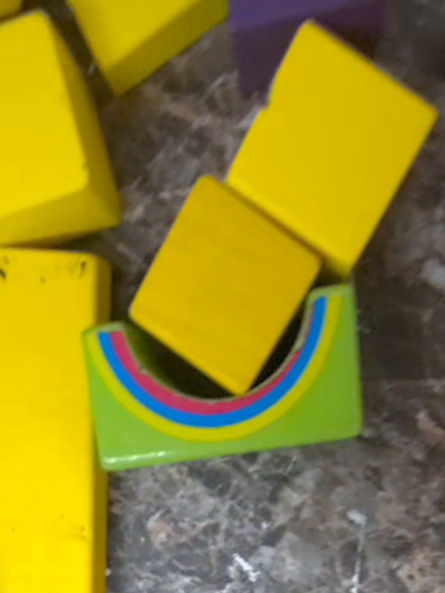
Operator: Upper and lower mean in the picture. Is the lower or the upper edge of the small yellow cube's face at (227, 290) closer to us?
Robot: Lower
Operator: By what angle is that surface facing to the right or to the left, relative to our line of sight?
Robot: 5° left
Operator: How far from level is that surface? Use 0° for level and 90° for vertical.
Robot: 1°
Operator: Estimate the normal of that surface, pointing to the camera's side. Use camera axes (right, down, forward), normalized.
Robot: [-0.10, -0.14, -0.98]
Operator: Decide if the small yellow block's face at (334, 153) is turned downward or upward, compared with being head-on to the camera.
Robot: Up
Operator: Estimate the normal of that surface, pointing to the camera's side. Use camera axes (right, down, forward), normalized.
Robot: [-0.10, -0.14, -0.99]
